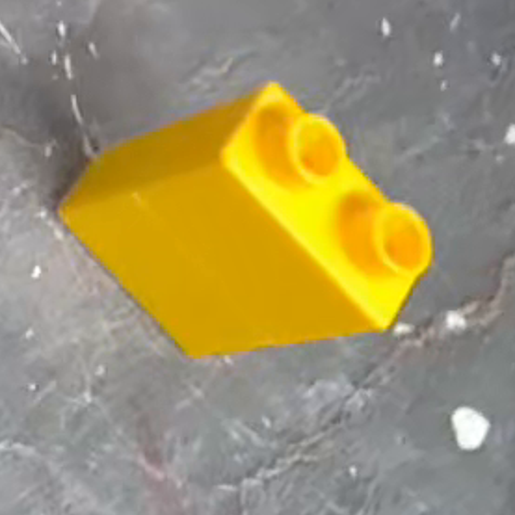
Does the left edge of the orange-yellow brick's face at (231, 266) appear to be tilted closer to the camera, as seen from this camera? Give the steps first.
Normal (right, down, forward): x=-0.43, y=0.68, z=-0.59
Result: no
